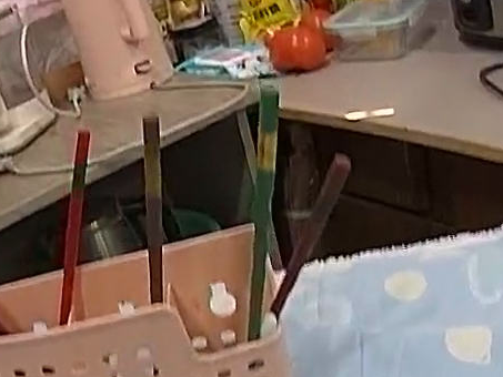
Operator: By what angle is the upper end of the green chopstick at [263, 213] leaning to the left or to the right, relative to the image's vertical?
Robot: right by 4 deg
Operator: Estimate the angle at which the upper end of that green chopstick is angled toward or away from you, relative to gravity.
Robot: toward by 6 deg
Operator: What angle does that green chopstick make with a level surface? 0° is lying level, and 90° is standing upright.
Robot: 73 deg
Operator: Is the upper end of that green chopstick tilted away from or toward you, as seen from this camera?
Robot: toward
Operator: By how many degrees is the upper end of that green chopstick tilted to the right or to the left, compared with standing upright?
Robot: right by 16 deg
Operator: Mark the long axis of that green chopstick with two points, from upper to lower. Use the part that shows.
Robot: [269, 85] and [253, 341]
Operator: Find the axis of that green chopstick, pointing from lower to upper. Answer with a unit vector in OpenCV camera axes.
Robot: (0.05, -0.87, -0.49)
